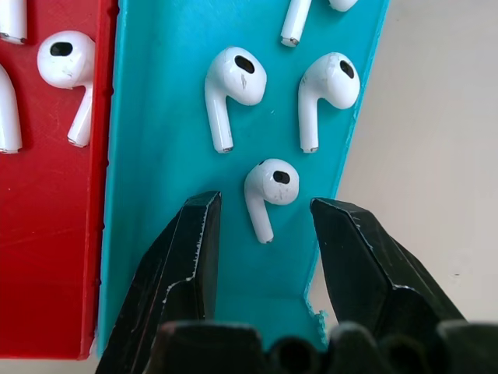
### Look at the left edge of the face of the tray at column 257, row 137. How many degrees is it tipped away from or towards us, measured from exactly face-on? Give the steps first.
Normal (right, down, forward): (0.15, 0.24, -0.96)
Result: Towards by 10 degrees

